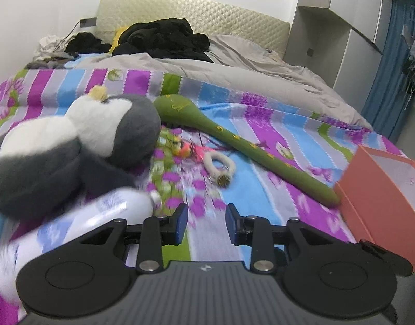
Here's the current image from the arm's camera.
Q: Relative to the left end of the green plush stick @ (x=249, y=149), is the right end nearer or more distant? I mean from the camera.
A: Nearer
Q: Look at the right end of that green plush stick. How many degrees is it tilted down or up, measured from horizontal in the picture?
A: 30° down
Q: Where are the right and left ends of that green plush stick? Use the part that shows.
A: (x=338, y=205) and (x=155, y=98)
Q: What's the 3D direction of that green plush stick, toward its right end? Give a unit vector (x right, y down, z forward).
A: x=0.79, y=0.51, z=-0.34
